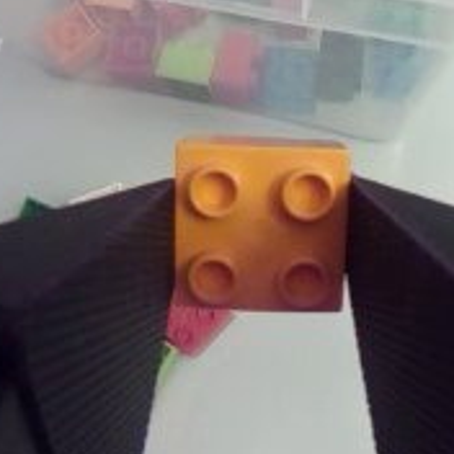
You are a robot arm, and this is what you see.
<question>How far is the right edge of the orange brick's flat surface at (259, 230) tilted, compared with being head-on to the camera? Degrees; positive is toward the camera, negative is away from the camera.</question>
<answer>0</answer>
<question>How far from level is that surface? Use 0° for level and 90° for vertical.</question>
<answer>26 degrees.</answer>
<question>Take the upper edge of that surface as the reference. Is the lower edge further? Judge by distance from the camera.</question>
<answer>Yep.</answer>
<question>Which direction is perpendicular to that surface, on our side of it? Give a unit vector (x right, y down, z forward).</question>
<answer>(-0.06, 0.23, -0.97)</answer>
